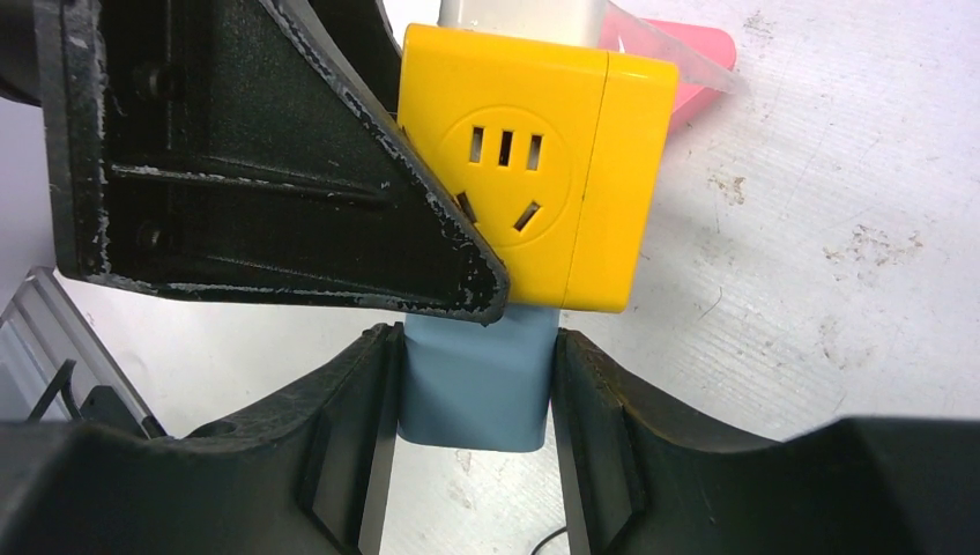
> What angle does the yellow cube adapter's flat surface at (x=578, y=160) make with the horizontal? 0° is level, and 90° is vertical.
38 deg.
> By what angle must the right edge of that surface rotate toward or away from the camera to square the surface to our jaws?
0 deg.
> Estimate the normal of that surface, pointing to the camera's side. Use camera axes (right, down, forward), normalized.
x=0.02, y=0.28, z=-0.96
